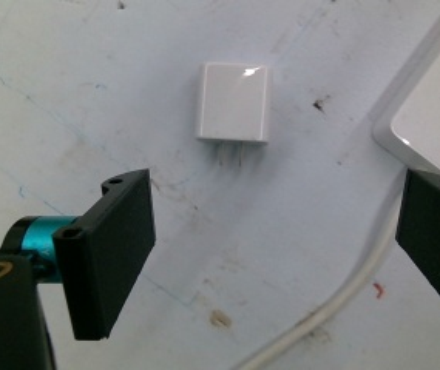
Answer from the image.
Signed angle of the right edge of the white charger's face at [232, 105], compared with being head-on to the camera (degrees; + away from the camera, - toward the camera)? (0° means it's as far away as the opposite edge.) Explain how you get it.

Normal (right, down, forward): (-0.09, -0.03, -1.00)
Result: -3

